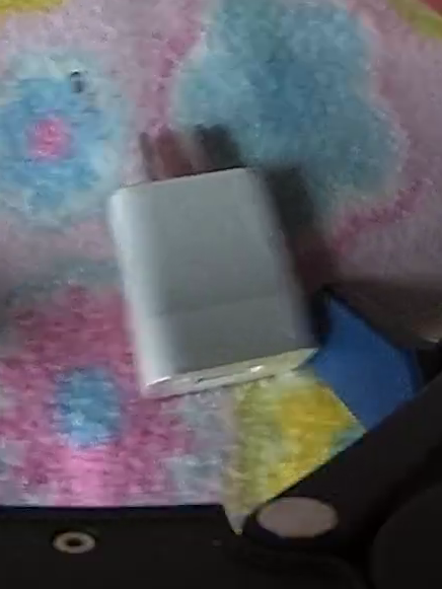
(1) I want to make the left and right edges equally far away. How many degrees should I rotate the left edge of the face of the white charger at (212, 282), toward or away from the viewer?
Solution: Turn it 7° away from the viewer
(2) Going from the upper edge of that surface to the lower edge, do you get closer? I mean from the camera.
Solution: Yes
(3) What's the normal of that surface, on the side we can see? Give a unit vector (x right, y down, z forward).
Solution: x=0.12, y=-0.31, z=-0.94
